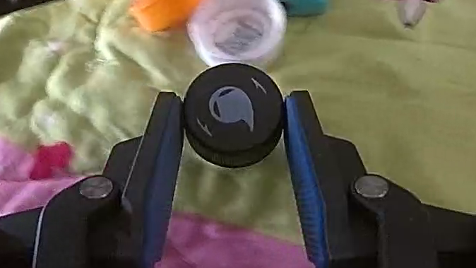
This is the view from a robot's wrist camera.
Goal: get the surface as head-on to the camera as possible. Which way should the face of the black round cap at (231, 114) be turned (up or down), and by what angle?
turn it down by 20°
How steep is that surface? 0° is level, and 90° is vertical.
6°
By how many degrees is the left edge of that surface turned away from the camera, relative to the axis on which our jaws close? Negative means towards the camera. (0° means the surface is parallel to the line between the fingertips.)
1
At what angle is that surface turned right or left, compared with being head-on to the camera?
left by 2°
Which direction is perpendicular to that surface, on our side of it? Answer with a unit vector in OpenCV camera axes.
[-0.02, -0.29, -0.96]
